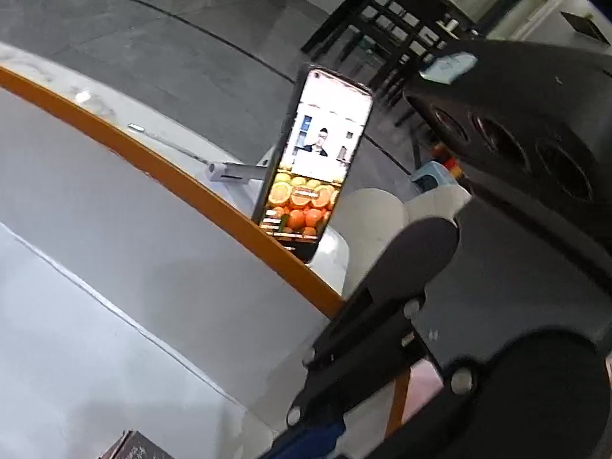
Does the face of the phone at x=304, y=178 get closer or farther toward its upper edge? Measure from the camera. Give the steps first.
Normal (right, down, forward): x=0.52, y=0.41, z=-0.75
Result: Closer.
